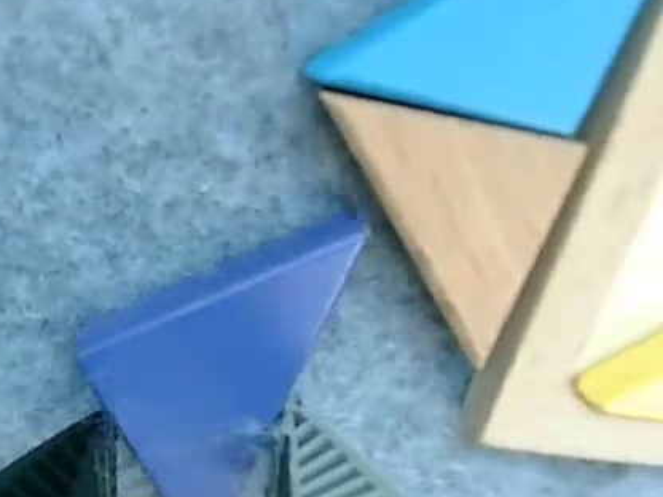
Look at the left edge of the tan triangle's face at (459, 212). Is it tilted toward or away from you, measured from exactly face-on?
toward me
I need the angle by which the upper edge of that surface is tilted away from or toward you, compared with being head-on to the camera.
toward me by 20 degrees
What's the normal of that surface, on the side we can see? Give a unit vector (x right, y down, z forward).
[0.19, 0.36, -0.91]
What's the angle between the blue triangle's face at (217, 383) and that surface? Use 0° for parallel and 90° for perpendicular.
4 degrees
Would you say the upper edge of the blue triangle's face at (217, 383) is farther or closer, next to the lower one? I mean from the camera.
closer
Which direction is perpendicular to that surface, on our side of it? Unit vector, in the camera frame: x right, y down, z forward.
[0.24, 0.41, -0.88]
